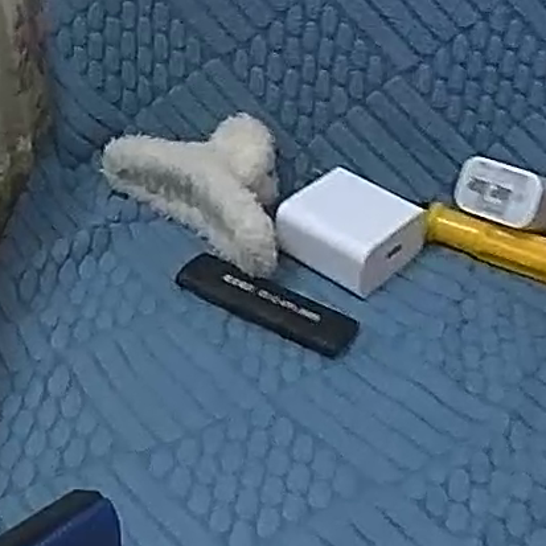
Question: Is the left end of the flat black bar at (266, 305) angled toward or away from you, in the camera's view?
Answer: away

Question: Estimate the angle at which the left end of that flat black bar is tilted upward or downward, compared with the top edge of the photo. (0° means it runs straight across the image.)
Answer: 25° up

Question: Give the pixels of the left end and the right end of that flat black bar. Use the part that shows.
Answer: (180, 265) and (352, 345)

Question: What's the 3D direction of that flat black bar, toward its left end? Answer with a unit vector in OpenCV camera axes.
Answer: (-0.84, -0.37, 0.40)

